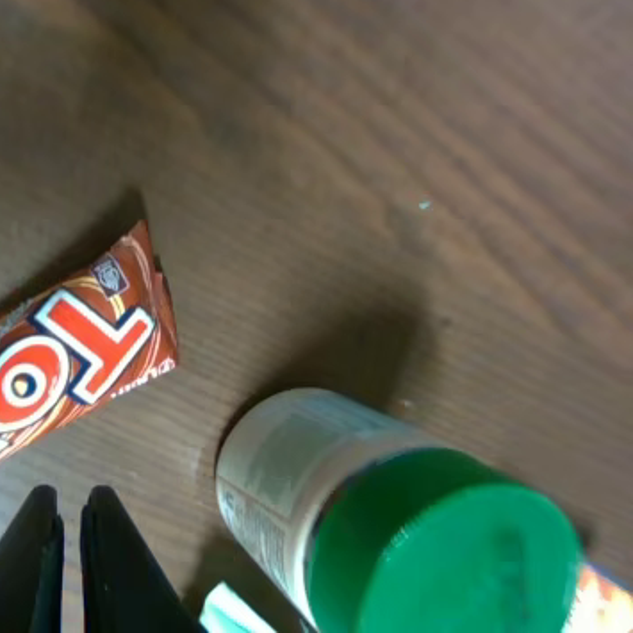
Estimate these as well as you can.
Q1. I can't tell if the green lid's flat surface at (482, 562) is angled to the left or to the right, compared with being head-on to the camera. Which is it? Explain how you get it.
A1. Normal (right, down, forward): [0.57, 0.14, -0.81]
Result: right

